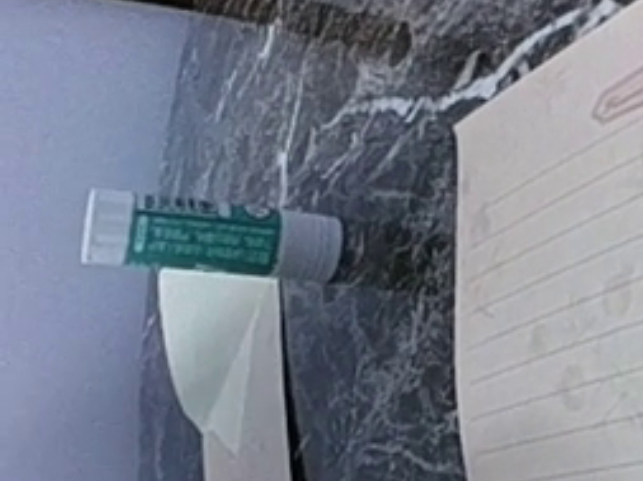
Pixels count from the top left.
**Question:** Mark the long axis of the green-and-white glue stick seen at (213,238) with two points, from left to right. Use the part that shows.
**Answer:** (84,226) and (341,253)

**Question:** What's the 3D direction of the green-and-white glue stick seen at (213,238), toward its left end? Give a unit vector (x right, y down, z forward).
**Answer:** [-0.94, -0.14, -0.30]

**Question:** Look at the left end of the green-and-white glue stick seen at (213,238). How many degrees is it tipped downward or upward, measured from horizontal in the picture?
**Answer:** 6 degrees upward

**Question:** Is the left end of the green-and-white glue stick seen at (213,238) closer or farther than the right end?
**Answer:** Closer

